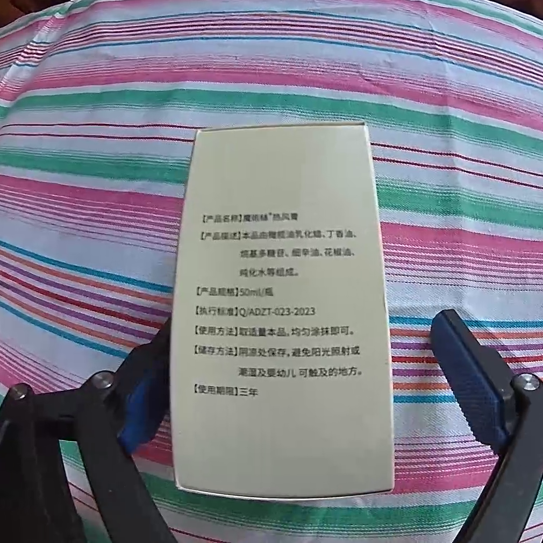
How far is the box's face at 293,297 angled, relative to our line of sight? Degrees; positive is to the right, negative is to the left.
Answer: -3
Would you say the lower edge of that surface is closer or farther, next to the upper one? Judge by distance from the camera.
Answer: closer
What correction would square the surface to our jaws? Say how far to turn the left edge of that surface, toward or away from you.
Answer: 0 degrees
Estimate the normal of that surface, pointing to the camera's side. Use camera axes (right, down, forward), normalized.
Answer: (-0.12, -0.22, -0.97)
